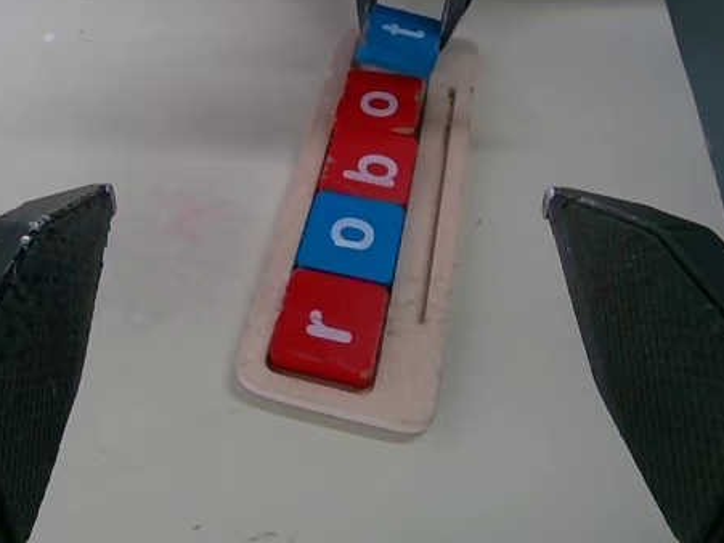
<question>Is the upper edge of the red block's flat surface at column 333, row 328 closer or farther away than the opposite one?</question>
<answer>farther away</answer>
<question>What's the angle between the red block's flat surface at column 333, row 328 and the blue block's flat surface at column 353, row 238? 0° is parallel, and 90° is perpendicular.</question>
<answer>2°</answer>
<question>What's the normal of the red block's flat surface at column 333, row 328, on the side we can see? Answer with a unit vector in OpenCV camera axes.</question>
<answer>(0.08, -0.47, -0.88)</answer>
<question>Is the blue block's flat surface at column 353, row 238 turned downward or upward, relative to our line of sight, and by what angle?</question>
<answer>32° up</answer>
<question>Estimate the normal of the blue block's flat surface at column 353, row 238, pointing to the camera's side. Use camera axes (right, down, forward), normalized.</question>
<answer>(0.09, -0.49, -0.87)</answer>
